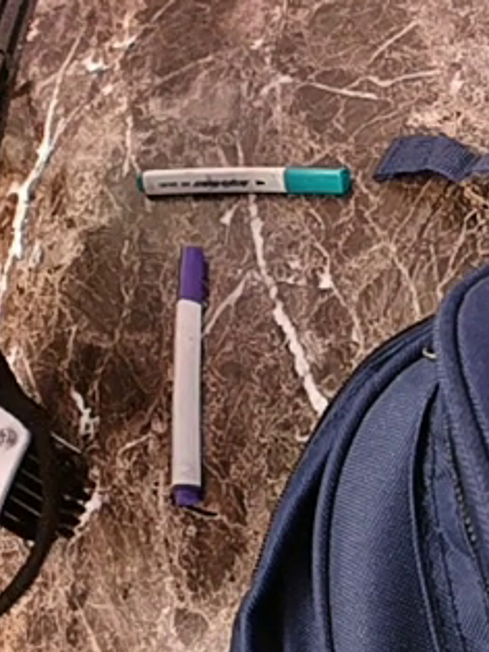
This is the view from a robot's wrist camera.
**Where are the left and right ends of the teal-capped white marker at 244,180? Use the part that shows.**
137,184 and 351,182

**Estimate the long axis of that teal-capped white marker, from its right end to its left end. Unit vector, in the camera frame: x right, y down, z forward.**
[-0.86, -0.08, 0.50]

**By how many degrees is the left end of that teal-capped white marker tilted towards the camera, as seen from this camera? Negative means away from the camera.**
-32

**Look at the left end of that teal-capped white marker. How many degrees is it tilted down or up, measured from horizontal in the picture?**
down by 1 degree

